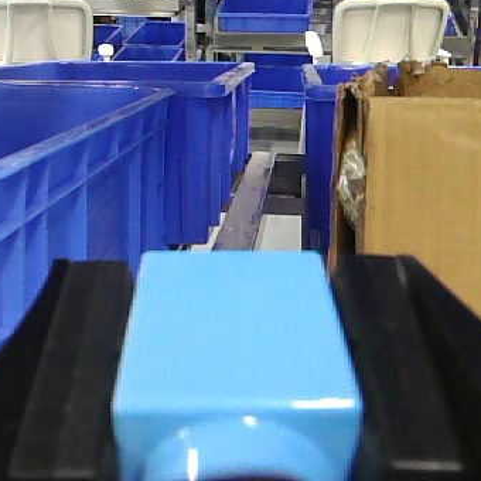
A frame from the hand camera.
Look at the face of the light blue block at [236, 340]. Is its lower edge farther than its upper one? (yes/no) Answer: no
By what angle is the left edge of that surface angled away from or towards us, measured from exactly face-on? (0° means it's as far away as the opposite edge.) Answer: towards us by 4°
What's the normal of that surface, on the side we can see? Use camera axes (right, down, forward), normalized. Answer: x=0.04, y=-0.88, z=-0.47
